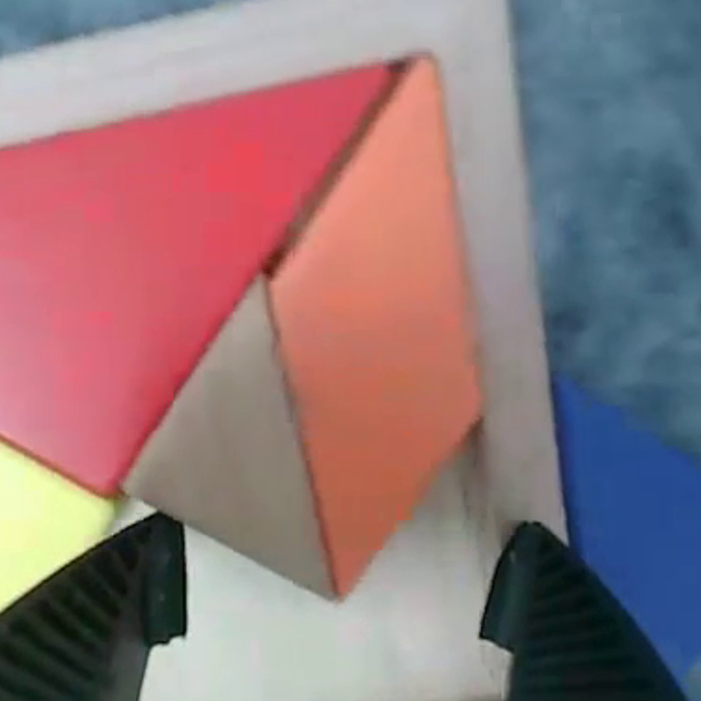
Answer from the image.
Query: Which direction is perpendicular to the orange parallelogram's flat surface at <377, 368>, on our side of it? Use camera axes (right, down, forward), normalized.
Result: x=0.16, y=0.18, z=-0.97
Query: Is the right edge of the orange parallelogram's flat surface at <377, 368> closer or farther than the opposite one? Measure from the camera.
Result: farther
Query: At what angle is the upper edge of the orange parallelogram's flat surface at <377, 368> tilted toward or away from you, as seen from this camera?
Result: 12° toward me
